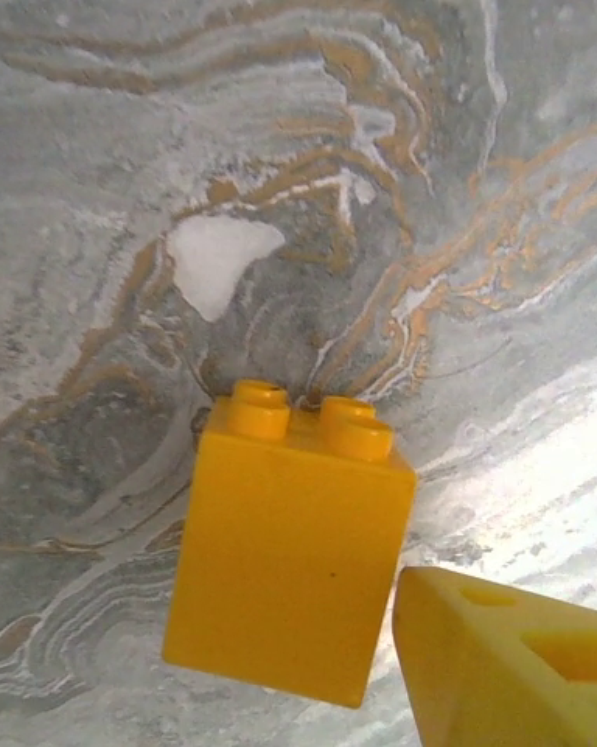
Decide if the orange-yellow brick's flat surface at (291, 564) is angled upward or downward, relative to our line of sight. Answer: down
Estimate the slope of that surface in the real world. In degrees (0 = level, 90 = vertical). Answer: 2 deg
